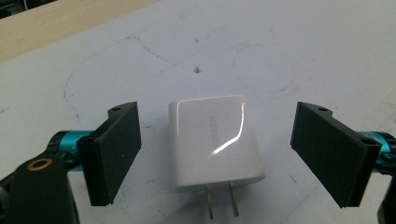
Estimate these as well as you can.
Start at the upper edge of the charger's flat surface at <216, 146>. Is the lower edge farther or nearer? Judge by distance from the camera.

Nearer

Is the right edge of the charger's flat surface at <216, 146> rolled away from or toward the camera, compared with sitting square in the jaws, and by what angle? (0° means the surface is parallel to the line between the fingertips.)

0 deg

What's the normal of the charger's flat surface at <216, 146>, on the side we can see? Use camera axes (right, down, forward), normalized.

(0.01, -0.46, -0.89)

